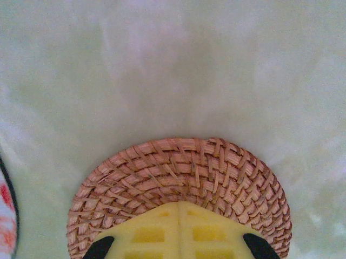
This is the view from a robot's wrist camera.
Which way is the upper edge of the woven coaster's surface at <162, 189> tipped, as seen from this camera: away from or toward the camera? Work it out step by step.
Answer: Normal (right, down, forward): [0.00, 0.24, -0.97]
Result: toward
